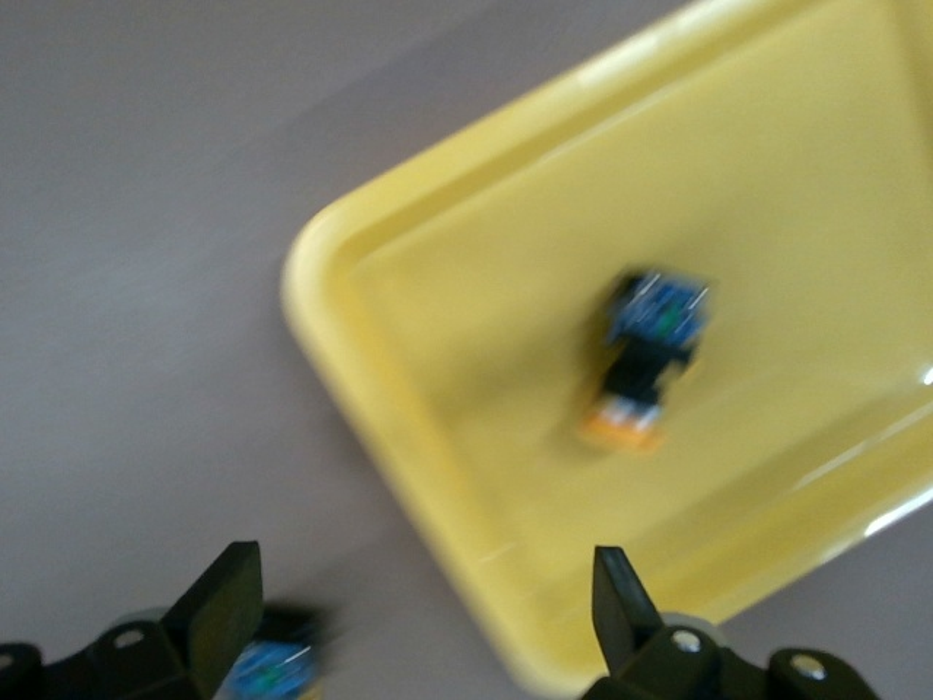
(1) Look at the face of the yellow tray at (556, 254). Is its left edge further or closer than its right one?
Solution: Closer.
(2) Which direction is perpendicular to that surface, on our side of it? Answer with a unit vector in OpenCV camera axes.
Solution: x=0.13, y=0.19, z=-0.97
